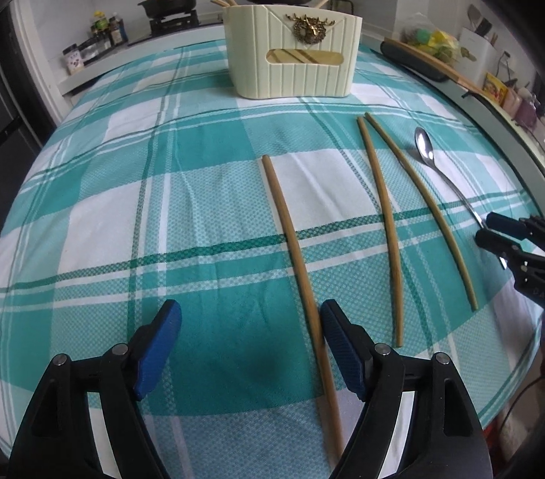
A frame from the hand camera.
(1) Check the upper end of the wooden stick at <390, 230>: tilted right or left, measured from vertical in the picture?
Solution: Left.
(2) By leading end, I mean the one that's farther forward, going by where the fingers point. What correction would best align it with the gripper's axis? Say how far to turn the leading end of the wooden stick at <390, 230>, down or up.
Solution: Turn it down by 46°.
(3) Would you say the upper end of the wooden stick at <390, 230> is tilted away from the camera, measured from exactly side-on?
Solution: Yes.
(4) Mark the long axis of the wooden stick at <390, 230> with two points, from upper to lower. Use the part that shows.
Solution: <358, 117> and <398, 347>
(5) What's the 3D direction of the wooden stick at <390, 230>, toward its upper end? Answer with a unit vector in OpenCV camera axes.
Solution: [0.12, -0.86, 0.50]
